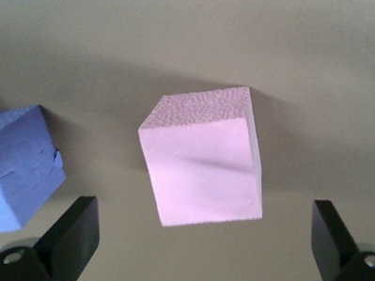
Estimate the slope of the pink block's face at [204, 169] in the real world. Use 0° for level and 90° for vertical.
1°.

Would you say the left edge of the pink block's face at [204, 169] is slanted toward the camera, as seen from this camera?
No.

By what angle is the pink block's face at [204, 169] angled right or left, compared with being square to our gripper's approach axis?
Left by 5°.

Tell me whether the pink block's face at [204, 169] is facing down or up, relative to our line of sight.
Down.

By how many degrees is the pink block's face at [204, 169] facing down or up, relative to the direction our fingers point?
Down by 11°.

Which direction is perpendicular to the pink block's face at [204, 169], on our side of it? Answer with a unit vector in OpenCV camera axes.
x=-0.18, y=0.42, z=-0.89

